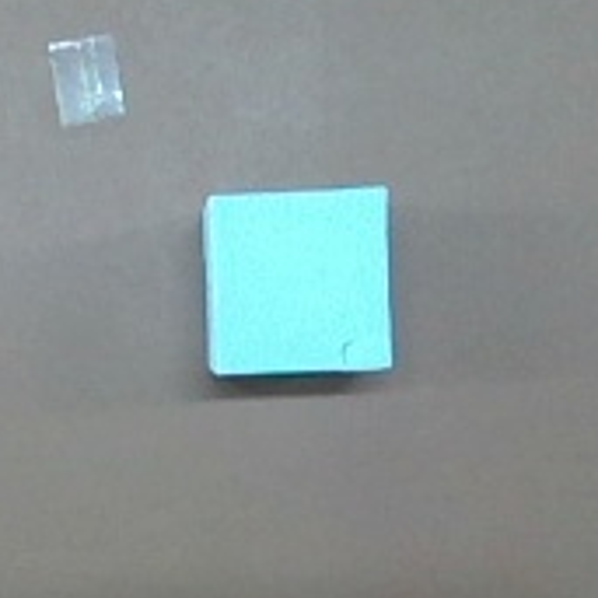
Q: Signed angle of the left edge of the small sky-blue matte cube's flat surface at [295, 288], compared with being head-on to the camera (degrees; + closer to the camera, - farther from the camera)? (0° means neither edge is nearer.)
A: 7
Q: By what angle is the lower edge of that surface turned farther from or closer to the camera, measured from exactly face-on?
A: Closer to the camera by 4 deg.
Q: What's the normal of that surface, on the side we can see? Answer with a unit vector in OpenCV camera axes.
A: x=0.12, y=-0.05, z=-0.99
